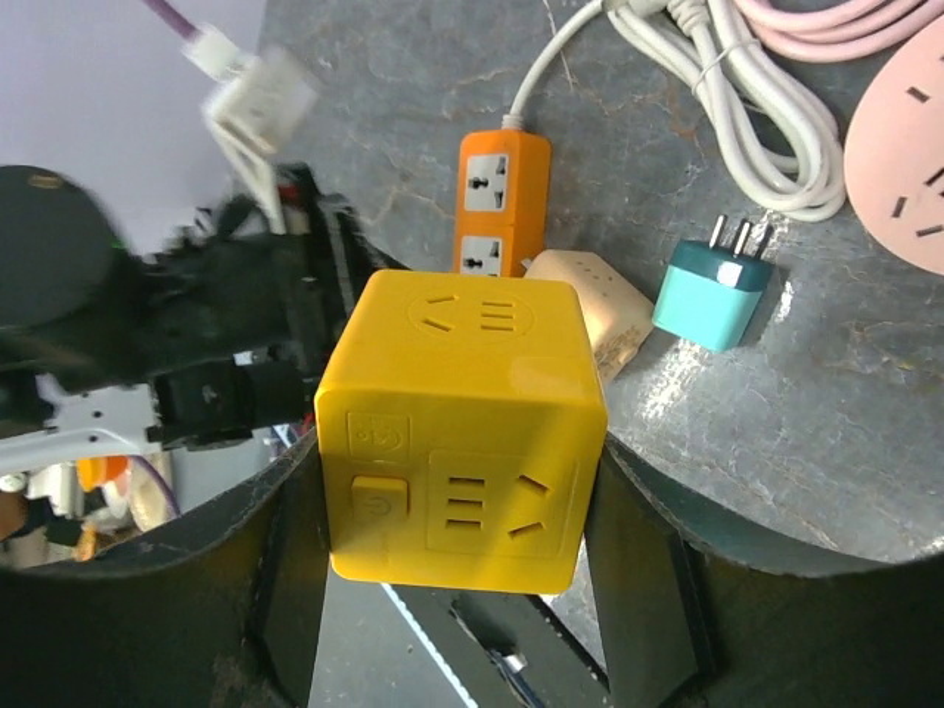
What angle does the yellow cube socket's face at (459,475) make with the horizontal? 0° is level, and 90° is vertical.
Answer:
45°
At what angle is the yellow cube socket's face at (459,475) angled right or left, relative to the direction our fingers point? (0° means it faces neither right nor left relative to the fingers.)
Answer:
1° left
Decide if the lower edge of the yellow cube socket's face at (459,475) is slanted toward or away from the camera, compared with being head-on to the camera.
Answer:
away
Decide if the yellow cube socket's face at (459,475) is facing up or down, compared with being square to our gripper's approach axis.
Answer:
up
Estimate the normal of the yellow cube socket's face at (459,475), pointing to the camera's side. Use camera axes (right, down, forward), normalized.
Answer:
x=-0.01, y=0.42, z=-0.91
